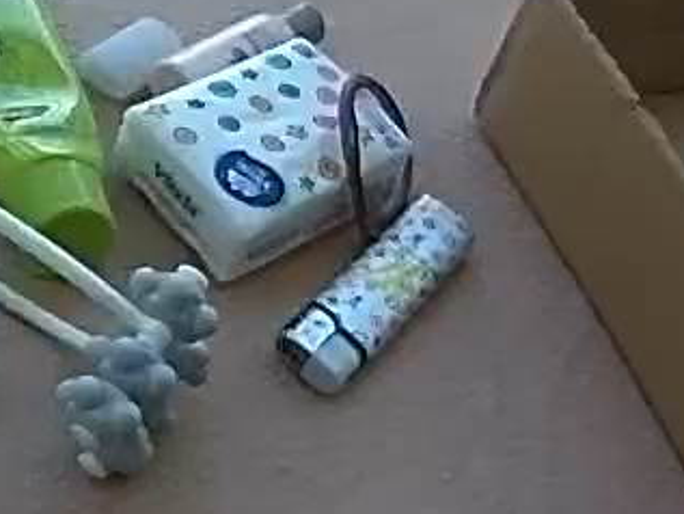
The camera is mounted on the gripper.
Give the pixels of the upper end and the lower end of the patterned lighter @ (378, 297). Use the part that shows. (457, 213) and (298, 380)
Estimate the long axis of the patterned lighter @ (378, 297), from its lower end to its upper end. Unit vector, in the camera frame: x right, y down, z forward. x=0.53, y=-0.50, z=0.69
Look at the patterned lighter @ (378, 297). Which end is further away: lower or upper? upper
